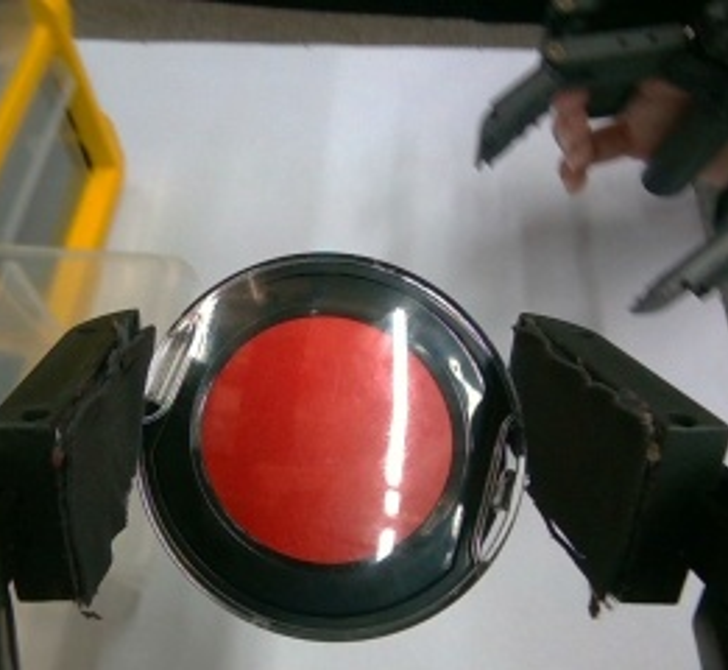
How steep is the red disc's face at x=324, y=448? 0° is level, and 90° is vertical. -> 7 degrees
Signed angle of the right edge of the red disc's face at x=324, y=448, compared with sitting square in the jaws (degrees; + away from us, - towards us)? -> -1
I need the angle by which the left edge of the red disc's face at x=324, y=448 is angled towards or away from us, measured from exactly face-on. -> towards by 4 degrees
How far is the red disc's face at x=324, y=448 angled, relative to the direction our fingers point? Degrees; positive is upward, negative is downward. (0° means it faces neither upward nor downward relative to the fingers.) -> 40
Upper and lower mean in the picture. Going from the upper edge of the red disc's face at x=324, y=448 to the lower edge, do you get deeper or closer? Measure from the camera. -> closer
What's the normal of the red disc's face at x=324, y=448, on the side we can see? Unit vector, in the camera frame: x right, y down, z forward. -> (0.13, -0.38, -0.92)
